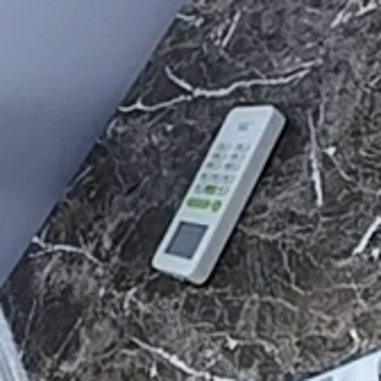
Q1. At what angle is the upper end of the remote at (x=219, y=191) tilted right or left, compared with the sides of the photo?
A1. Right by 28°

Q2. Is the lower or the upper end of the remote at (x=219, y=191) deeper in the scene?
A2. Upper

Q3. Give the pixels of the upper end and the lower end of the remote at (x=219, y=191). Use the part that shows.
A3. (x=264, y=103) and (x=172, y=278)

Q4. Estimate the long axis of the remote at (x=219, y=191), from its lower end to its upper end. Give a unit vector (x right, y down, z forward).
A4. [0.46, -0.86, 0.21]

